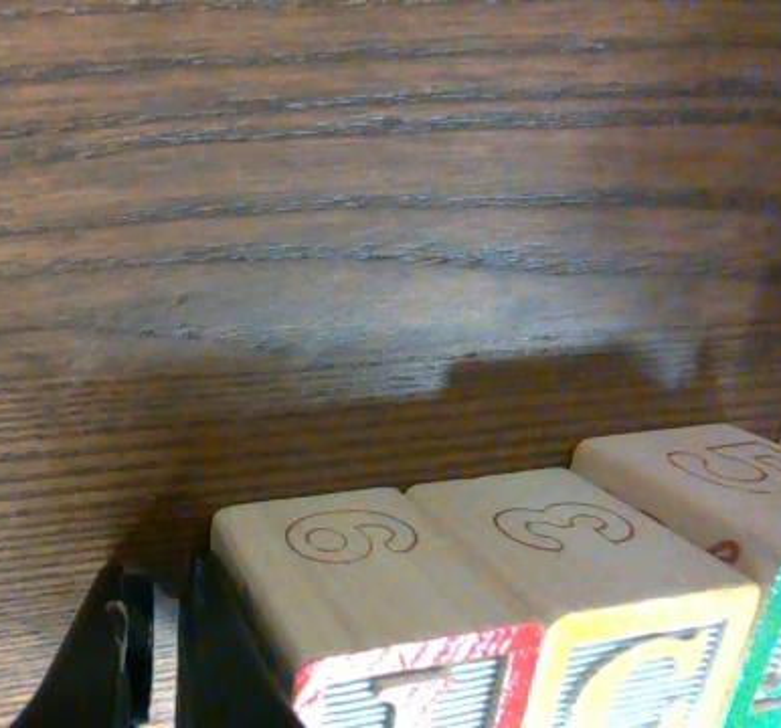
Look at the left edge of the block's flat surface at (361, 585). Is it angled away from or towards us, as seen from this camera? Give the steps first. Normal (right, down, forward): x=0.12, y=-0.92, z=-0.38
Result: towards us
